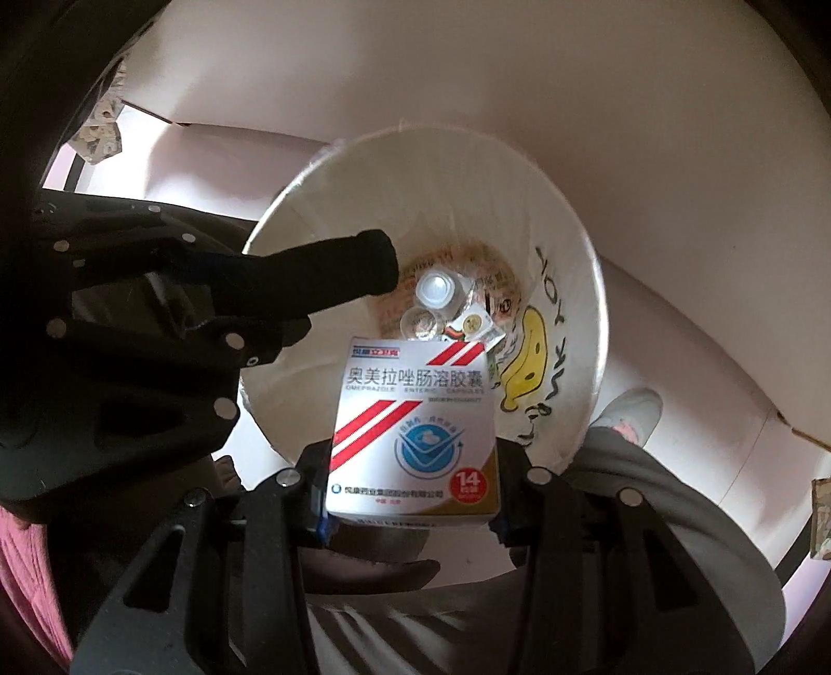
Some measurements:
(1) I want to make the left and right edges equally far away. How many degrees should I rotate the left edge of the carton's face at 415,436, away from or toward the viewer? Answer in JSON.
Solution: {"turn": "away", "degrees": 1}
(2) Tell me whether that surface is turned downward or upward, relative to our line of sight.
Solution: up
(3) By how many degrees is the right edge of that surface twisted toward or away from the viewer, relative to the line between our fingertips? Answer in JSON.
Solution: {"direction": "none", "degrees": 0}
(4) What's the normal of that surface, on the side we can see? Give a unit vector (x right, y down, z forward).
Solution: [0.01, -0.62, -0.78]
